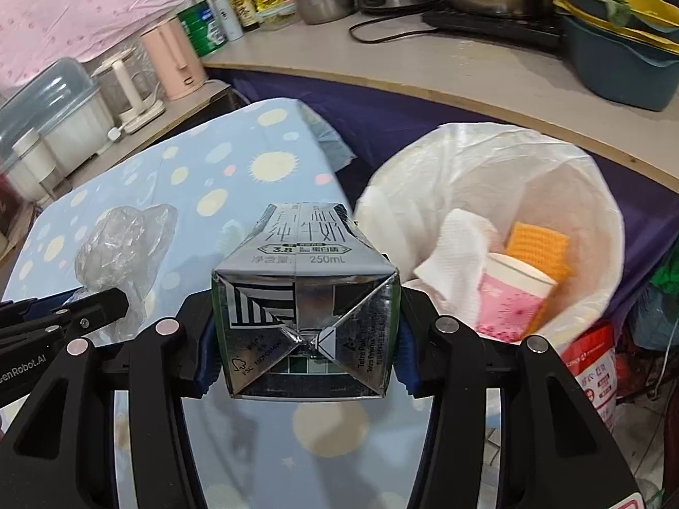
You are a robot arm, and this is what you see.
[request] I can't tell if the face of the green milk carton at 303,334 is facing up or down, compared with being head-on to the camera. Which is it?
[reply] down
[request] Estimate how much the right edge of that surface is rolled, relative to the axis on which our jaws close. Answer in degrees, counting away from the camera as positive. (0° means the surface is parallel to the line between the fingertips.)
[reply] 0
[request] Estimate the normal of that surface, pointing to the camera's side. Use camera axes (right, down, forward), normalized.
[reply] (0.10, 0.25, -0.96)
